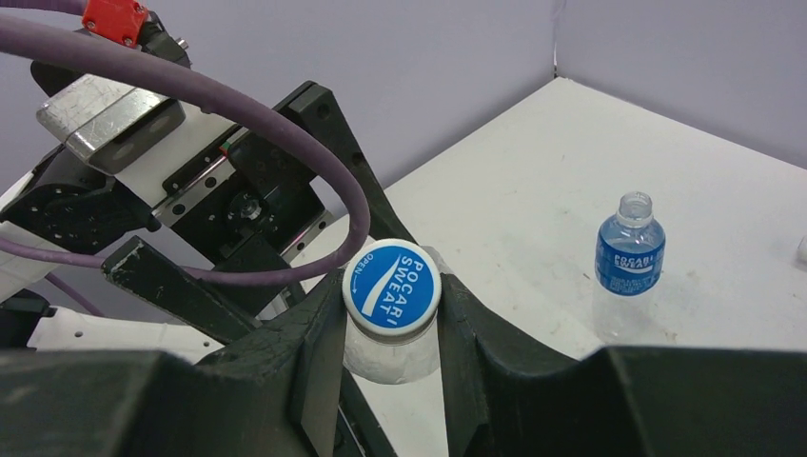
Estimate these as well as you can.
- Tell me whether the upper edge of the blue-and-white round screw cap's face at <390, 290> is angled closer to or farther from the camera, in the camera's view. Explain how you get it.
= Normal (right, down, forward): (0.04, -0.38, -0.93)
Result: Farther
